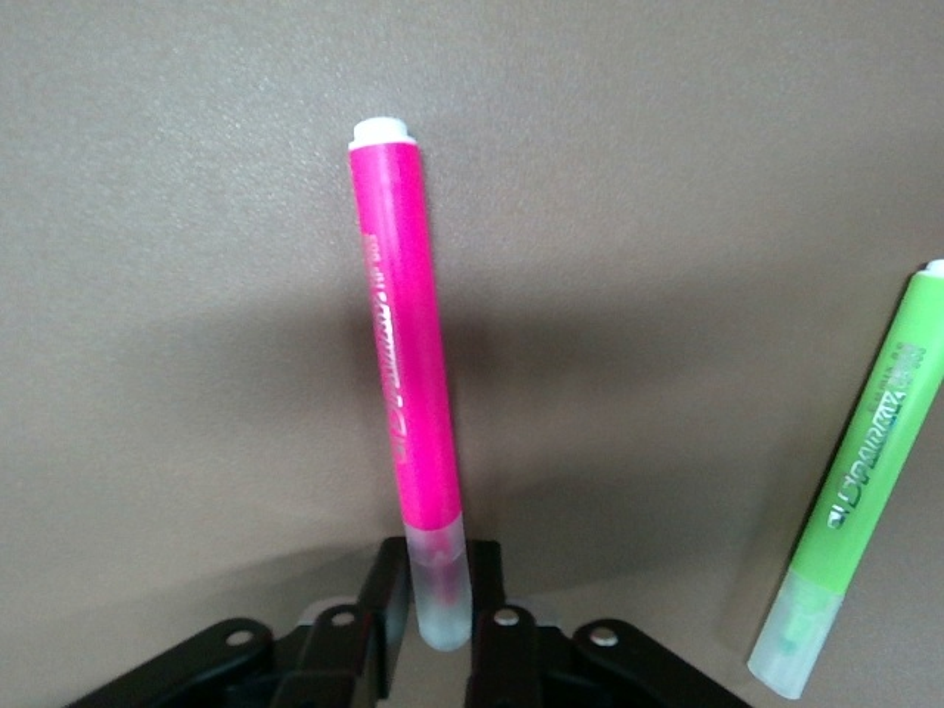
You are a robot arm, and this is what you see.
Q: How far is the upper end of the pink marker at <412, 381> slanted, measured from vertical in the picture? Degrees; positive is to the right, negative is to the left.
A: -7
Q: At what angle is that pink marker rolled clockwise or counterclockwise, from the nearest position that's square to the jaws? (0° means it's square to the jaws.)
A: CCW by 4°
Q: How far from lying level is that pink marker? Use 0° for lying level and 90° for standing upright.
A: 2°
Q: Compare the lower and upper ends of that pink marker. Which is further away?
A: lower
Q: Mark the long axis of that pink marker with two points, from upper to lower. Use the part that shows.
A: <379, 118> and <448, 650>
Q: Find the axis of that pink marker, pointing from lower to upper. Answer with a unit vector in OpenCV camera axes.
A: (-0.10, -0.96, -0.25)
